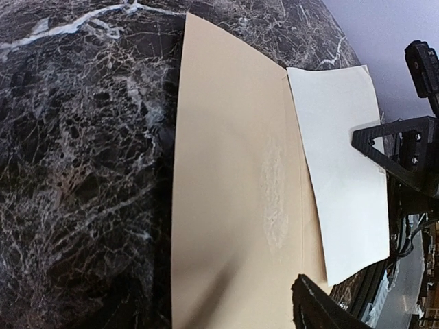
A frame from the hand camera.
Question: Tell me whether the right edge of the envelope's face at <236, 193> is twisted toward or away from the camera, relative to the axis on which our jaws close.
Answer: away

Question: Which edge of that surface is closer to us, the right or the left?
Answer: left

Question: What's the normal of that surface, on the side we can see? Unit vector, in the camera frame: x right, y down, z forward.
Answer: (0.58, -0.18, -0.79)

